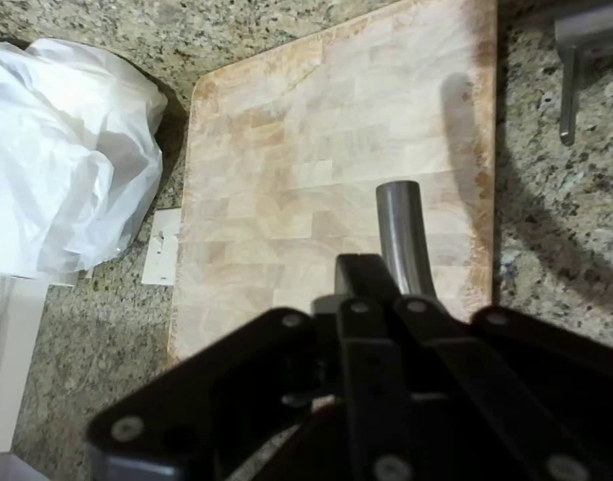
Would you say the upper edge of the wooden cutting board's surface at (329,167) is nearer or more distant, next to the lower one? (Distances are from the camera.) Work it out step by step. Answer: Normal (right, down, forward): [-0.61, -0.15, -0.78]
Result: More distant.
